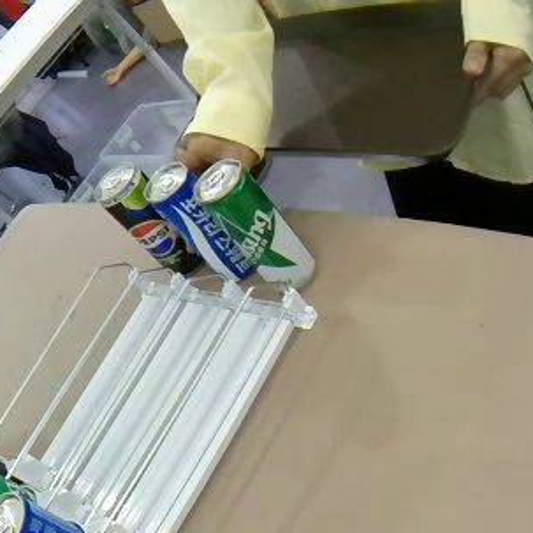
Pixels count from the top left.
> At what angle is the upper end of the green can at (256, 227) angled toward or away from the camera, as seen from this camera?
25° toward
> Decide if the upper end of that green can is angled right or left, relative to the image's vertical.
Left
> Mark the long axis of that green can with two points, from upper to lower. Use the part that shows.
(208, 169) and (303, 286)
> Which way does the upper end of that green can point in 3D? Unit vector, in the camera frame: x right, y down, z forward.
x=-0.55, y=-0.68, z=-0.47
